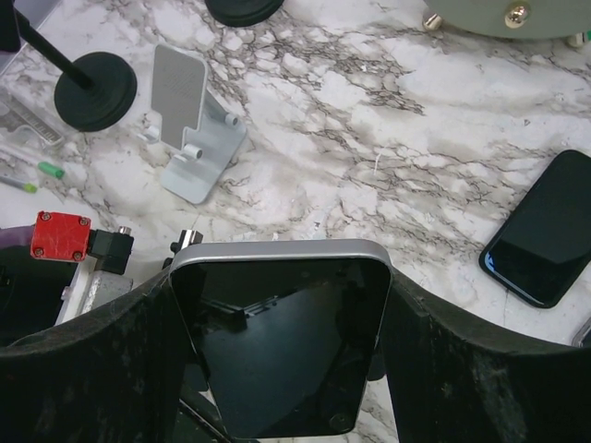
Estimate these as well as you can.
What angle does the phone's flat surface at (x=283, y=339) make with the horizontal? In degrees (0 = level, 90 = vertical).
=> 55 degrees
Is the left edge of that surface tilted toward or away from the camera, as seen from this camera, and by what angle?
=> 0 degrees
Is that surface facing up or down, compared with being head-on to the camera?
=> down
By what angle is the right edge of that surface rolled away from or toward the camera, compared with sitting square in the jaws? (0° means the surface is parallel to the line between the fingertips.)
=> away by 1 degree
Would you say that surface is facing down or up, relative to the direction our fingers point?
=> up
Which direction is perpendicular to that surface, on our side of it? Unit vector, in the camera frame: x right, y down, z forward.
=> (0.02, 0.64, -0.77)
